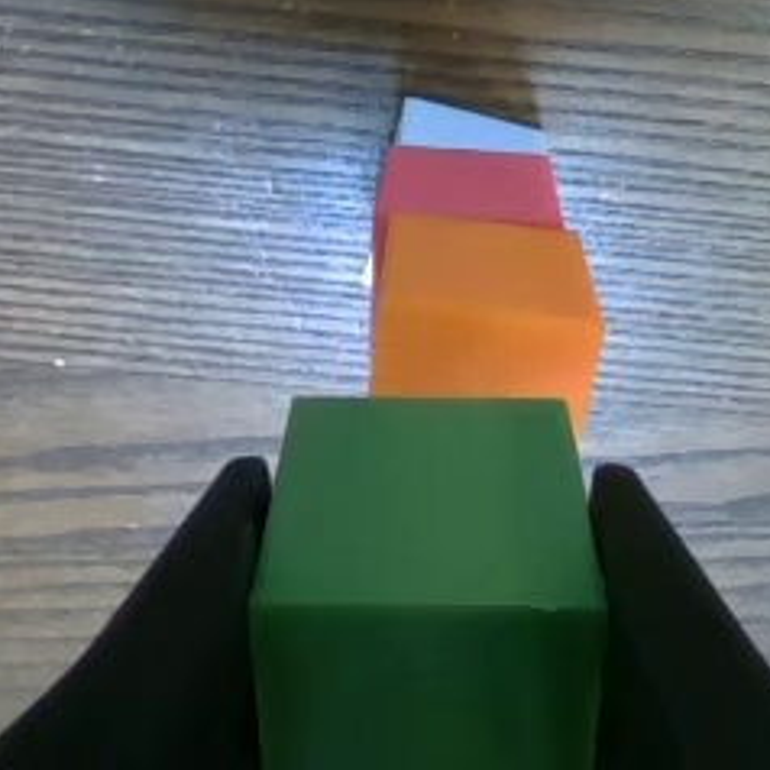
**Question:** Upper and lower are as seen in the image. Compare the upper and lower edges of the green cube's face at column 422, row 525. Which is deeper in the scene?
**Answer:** Upper

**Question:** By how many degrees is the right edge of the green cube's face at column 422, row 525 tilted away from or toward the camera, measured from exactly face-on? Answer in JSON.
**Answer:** {"direction": "away", "degrees": 1}

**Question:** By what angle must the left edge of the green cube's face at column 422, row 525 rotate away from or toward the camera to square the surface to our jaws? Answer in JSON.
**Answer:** {"turn": "none", "degrees": 0}

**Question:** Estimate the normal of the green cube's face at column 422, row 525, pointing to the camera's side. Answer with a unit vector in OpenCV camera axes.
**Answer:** x=0.00, y=-0.80, z=-0.61

